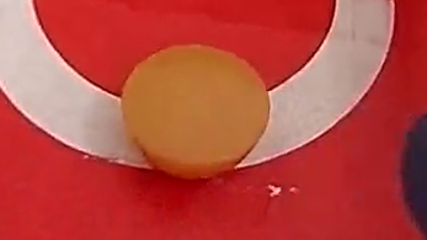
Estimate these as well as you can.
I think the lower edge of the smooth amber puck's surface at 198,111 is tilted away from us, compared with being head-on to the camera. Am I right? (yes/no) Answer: no
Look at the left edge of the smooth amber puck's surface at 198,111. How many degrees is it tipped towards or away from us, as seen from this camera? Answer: 5 deg towards
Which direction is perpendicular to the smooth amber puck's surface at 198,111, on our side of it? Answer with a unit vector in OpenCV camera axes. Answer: (0.09, -0.51, -0.85)
